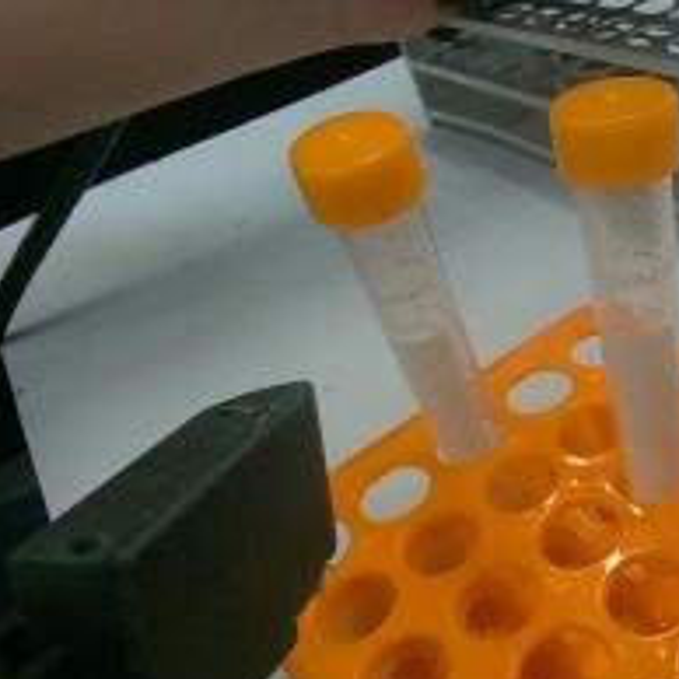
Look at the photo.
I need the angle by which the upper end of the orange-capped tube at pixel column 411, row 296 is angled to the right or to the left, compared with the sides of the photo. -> 22 deg left.
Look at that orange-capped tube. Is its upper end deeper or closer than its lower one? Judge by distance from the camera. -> Closer.
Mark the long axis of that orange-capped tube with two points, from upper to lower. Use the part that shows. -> column 337, row 116 and column 477, row 458
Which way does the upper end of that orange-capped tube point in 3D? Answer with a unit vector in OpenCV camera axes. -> [-0.34, -0.69, -0.64]
